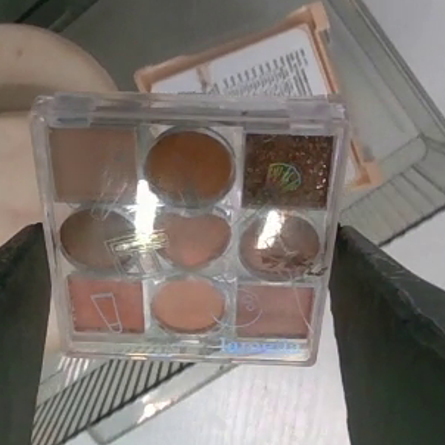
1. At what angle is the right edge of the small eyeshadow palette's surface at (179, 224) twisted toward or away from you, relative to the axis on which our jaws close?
1° toward.
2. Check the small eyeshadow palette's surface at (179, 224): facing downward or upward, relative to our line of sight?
Down.
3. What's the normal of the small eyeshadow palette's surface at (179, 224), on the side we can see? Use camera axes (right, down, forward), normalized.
(0.01, 0.48, -0.88)
